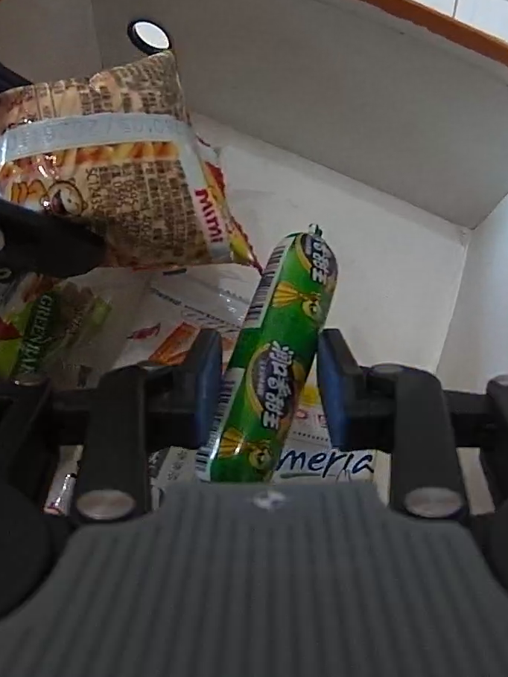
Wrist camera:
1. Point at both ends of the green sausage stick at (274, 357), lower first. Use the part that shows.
(229, 486) and (317, 226)
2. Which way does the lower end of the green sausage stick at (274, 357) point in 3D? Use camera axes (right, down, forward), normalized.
[-0.31, 0.87, -0.39]
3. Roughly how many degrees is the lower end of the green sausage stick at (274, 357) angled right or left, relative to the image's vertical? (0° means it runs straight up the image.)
19° left
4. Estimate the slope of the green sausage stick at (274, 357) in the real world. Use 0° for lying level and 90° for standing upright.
8°
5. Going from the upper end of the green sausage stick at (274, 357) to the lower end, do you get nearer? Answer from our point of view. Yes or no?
yes
